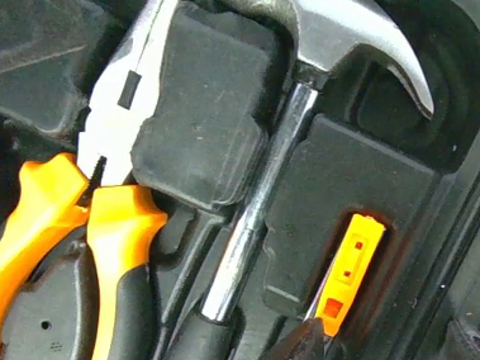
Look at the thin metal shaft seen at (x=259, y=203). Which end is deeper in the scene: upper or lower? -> lower
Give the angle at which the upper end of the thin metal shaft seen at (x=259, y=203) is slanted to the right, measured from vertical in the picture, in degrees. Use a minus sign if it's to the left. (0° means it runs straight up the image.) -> 22
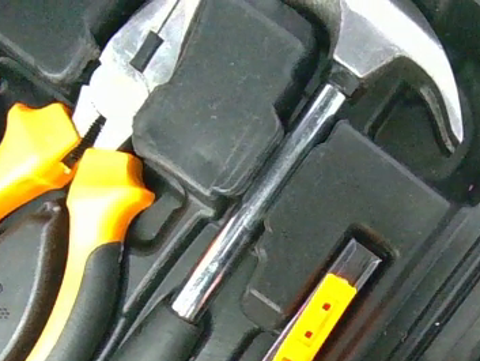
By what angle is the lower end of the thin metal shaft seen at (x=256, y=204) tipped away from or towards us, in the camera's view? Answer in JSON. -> {"direction": "away", "degrees": 4}
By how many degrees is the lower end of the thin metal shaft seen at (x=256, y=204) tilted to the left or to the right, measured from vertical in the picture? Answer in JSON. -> {"direction": "left", "degrees": 34}
